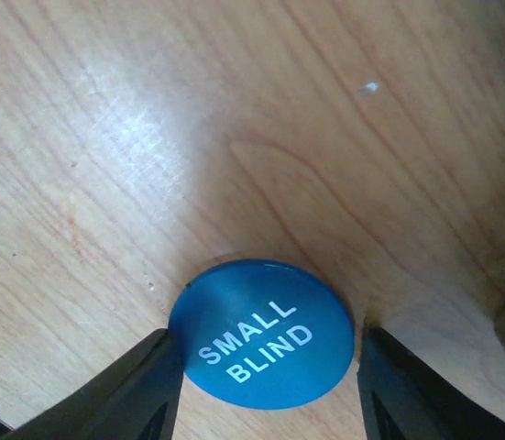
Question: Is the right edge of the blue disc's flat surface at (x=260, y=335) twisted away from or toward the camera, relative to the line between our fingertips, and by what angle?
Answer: toward by 3 deg

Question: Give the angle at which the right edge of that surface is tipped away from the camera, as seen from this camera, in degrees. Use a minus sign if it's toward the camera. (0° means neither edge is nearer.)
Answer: -6

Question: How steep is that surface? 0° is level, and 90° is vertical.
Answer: 2 deg

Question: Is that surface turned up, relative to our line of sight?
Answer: no

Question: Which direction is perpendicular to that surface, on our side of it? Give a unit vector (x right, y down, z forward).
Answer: [-0.11, 0.38, -0.92]

